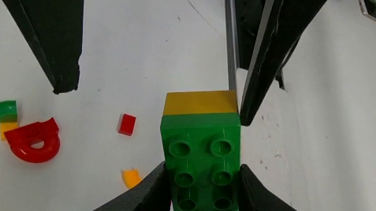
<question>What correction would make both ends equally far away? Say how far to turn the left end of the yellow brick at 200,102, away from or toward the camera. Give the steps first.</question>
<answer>Ends: left 162,104; right 237,100
Axis, right to left (right, down, forward): x=-1.00, y=0.06, z=0.06
Result: Turn it 1 degree toward the camera.</answer>
